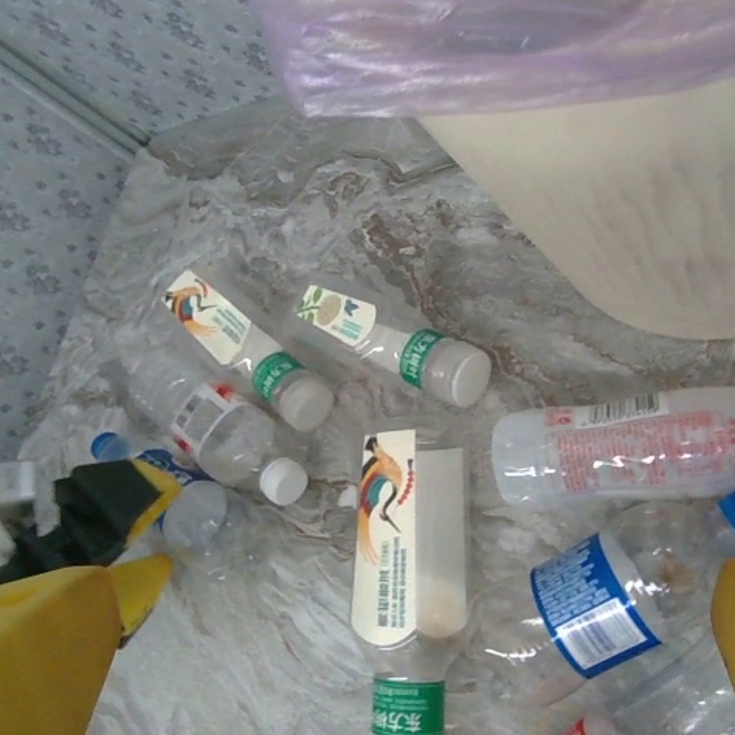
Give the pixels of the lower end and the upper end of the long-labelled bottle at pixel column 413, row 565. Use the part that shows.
column 413, row 734 and column 413, row 419
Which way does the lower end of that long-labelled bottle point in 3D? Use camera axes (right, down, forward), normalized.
(-0.02, 0.97, -0.24)
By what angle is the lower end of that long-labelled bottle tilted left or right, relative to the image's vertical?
0 deg.
